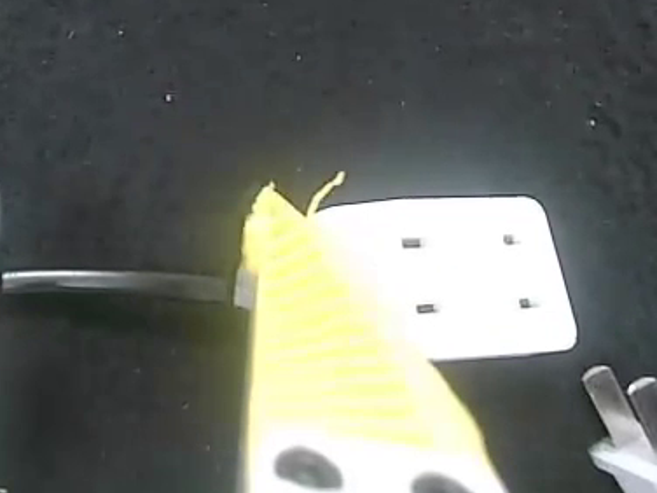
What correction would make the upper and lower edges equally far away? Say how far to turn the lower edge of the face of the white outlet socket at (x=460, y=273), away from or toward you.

turn it away from me by 13 degrees

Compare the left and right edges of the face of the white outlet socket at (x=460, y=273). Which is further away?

right

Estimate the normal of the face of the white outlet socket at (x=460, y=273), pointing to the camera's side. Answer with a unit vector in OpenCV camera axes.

[0.45, -0.20, -0.87]

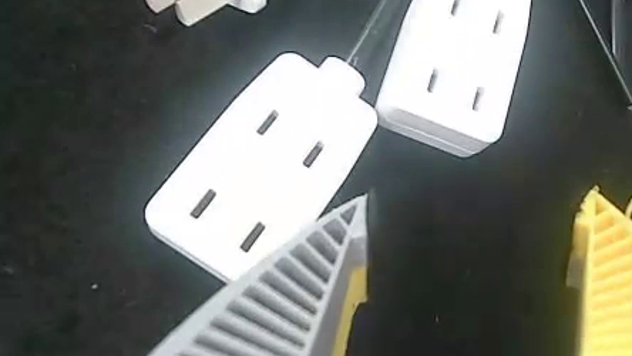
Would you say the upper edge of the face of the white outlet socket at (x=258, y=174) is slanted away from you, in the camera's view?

yes

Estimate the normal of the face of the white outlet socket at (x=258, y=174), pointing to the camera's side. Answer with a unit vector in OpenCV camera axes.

[0.13, -0.21, -0.97]

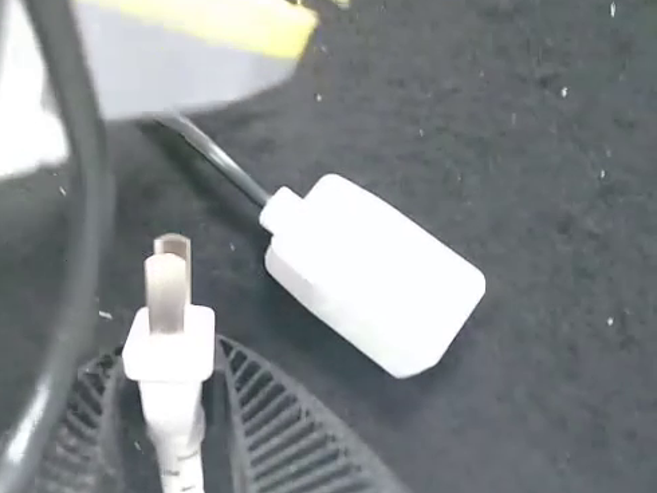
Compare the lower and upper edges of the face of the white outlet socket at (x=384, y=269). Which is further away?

upper

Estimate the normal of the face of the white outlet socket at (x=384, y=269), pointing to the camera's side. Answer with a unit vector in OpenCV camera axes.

[0.18, -0.35, -0.92]

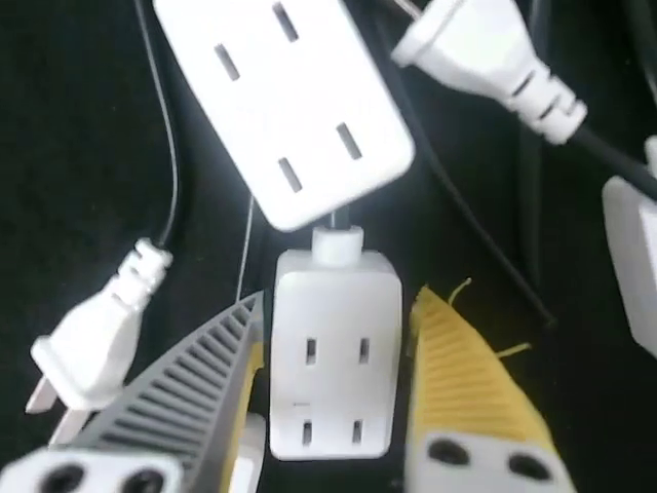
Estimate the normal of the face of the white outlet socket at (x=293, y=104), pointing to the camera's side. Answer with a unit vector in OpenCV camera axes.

[-0.04, 0.33, -0.94]

